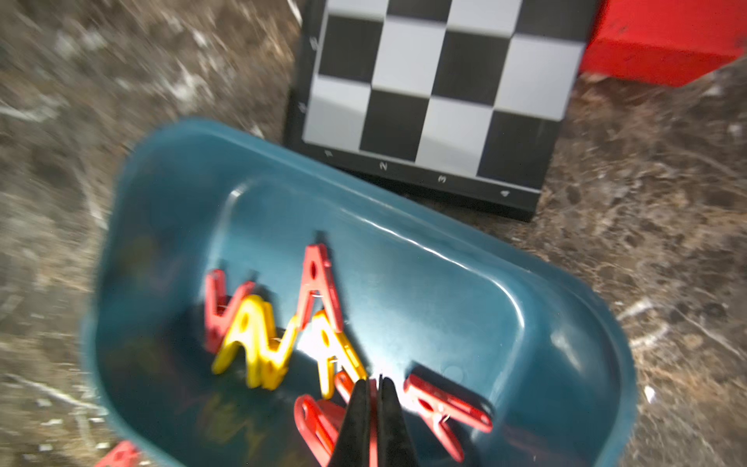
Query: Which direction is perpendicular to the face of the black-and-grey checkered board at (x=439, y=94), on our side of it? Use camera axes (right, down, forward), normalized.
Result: x=-0.17, y=0.07, z=-0.98
